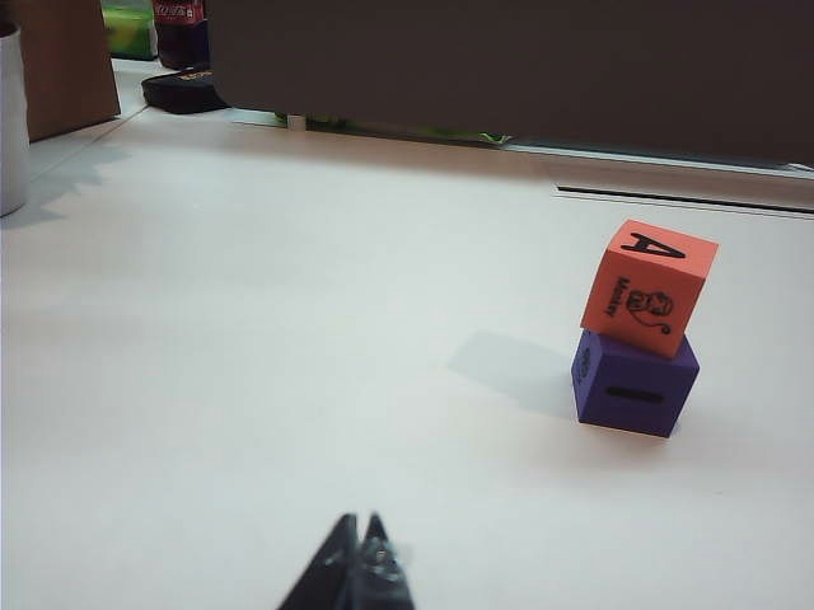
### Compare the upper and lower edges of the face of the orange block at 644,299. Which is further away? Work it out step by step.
Normal (right, down, forward): [-0.53, 0.41, -0.74]
Result: The lower edge.

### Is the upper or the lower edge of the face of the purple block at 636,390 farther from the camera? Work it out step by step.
Normal (right, down, forward): [-0.16, 0.51, -0.84]
Result: The lower edge.

